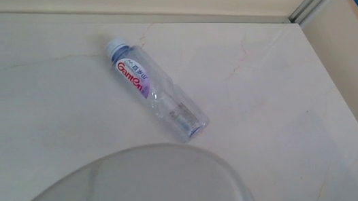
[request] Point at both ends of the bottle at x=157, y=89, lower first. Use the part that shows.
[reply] x=199, y=133 and x=111, y=39
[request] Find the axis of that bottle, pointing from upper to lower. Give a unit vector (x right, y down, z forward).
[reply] x=0.68, y=0.73, z=-0.10
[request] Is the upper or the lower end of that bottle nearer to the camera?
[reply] The lower end.
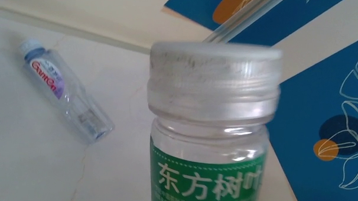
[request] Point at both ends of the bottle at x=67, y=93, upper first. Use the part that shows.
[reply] x=25, y=40 and x=102, y=137
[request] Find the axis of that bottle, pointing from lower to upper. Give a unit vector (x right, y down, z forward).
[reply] x=-0.56, y=-0.82, z=-0.09
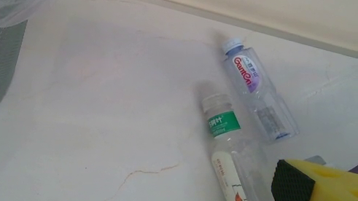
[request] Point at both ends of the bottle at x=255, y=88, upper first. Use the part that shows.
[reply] x=228, y=41 and x=284, y=139
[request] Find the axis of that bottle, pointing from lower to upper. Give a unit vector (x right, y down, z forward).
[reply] x=-0.42, y=-0.90, z=0.11
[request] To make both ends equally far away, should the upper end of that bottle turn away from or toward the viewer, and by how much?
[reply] Turn it 3° toward the viewer.
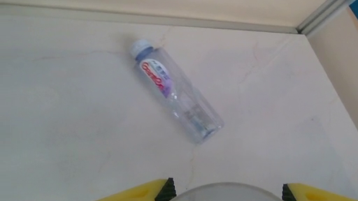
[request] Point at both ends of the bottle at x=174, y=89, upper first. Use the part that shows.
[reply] x=136, y=40 and x=210, y=136
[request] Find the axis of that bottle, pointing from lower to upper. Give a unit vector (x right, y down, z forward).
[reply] x=-0.61, y=-0.79, z=0.08
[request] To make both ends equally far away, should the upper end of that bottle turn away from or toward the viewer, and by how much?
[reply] Turn it 7° toward the viewer.
